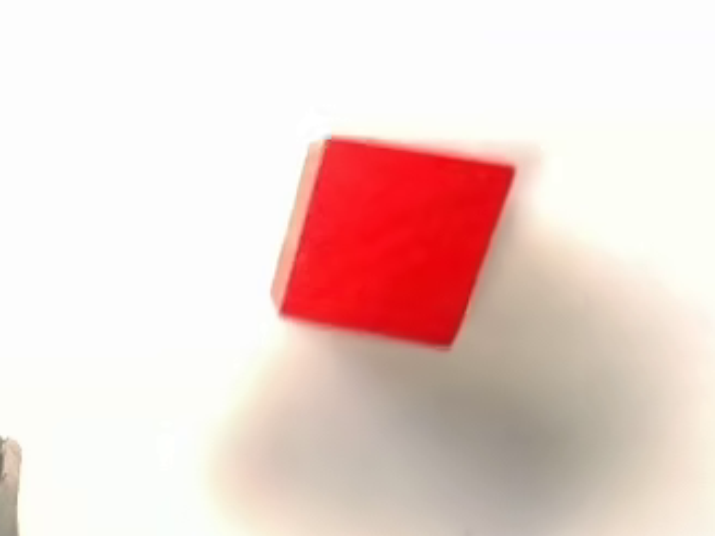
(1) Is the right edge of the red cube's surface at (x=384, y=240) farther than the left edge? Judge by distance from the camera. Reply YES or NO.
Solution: YES
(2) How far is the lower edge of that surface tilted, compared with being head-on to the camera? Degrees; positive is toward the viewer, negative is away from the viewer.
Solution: -3
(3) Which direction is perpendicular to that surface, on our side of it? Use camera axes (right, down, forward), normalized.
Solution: (0.13, 0.08, -0.99)
